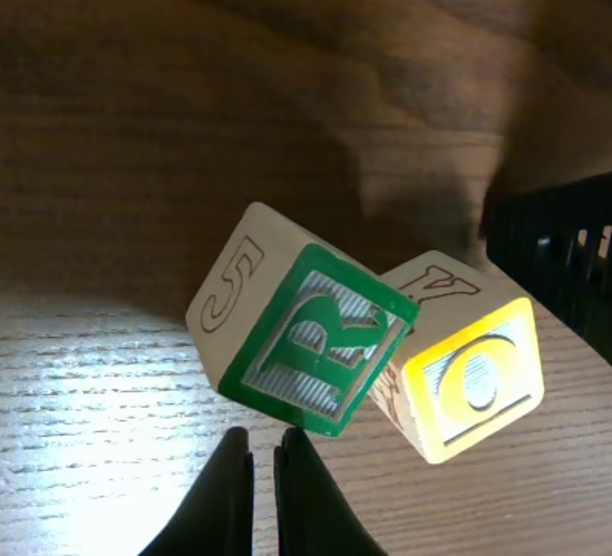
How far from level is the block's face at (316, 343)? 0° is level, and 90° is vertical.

3 degrees

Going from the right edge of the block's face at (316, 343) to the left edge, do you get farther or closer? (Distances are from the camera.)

closer

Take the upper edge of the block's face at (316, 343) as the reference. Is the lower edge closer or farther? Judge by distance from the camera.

farther

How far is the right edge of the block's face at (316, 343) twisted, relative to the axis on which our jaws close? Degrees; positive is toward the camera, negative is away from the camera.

-16

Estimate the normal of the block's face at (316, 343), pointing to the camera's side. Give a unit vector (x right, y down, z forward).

x=0.35, y=0.30, z=-0.89

